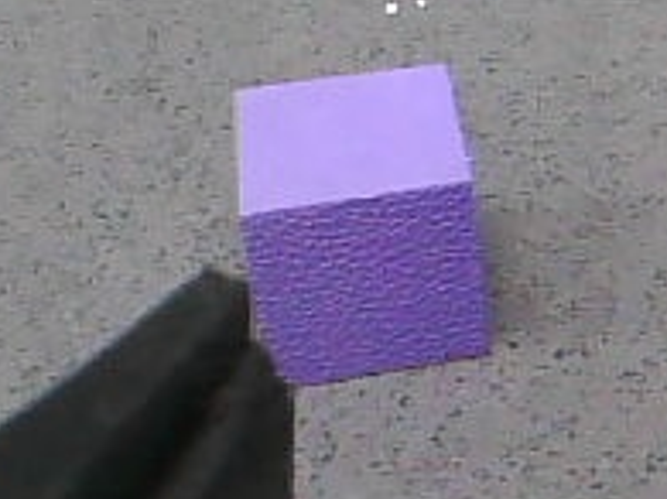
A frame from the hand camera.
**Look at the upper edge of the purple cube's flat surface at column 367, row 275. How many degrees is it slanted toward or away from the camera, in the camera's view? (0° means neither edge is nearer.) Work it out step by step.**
Normal (right, down, forward): [0.08, 0.59, -0.80]
Result: Toward by 37 deg

